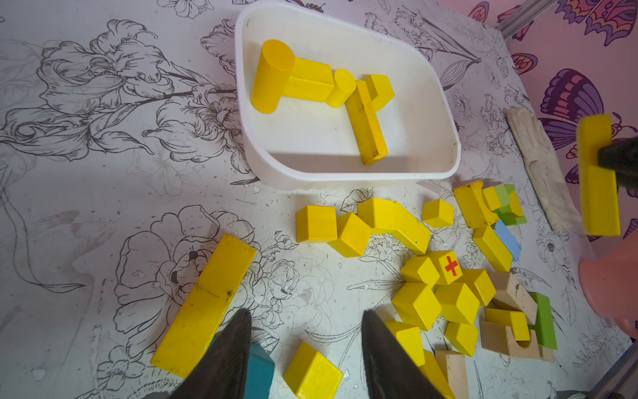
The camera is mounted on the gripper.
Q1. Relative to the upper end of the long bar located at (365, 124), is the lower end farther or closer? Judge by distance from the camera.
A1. closer

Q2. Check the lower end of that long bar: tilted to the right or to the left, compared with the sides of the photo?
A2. right

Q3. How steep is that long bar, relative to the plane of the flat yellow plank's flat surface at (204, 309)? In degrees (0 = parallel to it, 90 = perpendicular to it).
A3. 2°

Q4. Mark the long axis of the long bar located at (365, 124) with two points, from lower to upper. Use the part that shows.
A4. (376, 163) and (353, 83)

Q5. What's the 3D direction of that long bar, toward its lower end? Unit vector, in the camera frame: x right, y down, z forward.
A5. [0.25, 0.96, -0.15]

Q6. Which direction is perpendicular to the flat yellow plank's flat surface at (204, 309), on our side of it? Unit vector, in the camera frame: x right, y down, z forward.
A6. [0.41, -0.28, -0.87]

